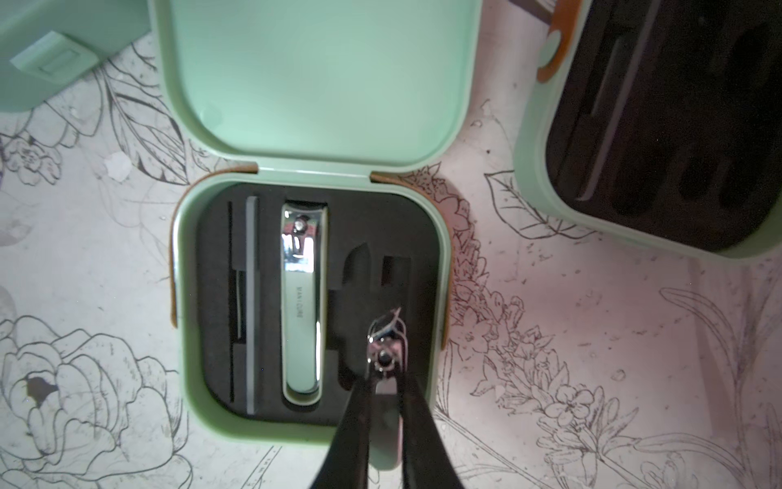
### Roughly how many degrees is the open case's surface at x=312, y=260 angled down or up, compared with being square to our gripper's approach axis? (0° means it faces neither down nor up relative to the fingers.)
up by 14 degrees

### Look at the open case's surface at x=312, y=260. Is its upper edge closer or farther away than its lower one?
closer

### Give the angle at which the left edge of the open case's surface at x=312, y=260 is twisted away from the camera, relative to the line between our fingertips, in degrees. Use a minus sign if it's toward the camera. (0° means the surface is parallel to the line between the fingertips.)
-3

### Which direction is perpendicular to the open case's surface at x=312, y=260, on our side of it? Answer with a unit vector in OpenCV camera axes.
[0.06, 0.24, -0.97]

